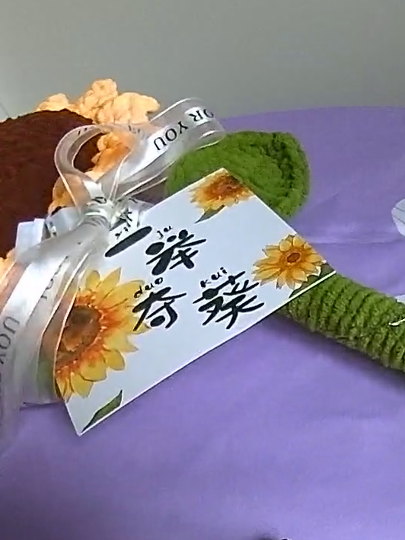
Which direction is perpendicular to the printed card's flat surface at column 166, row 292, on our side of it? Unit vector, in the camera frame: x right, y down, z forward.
[-0.31, -0.63, -0.72]
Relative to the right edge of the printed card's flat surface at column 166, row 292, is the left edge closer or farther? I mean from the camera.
farther
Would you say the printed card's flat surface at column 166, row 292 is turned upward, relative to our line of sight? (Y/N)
Y
